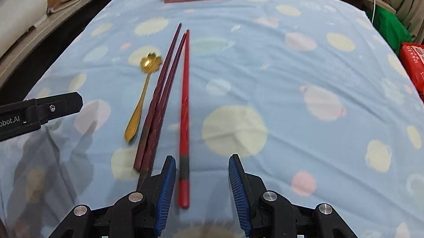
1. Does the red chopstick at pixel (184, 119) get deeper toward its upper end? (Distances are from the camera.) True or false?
true
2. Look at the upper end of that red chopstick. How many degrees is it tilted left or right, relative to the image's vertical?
right by 1°
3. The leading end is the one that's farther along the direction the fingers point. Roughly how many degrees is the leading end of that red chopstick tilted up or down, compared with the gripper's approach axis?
up by 37°
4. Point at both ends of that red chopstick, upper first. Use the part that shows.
(188, 29) and (184, 208)
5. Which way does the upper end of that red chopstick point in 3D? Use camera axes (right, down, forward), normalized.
[-0.07, -0.80, 0.60]
